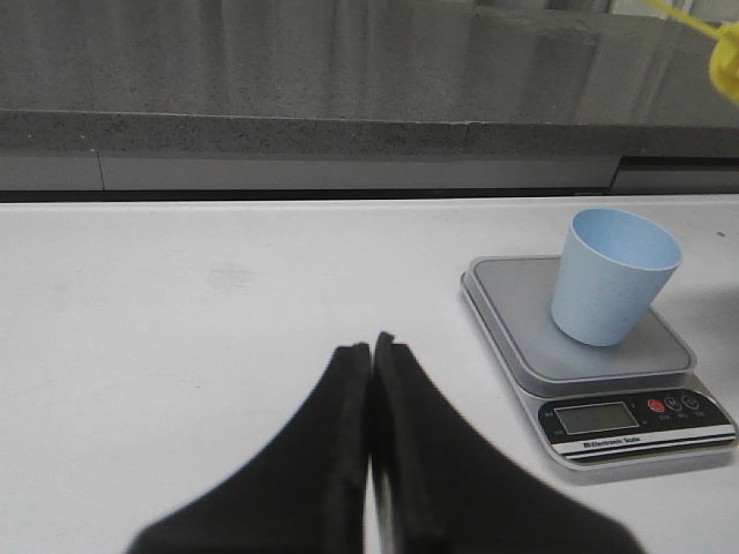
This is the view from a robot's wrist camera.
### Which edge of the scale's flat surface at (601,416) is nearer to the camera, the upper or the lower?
Lower.

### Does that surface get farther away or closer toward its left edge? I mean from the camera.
Closer.

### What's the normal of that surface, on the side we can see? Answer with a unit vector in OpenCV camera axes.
x=0.13, y=-0.71, z=-0.69

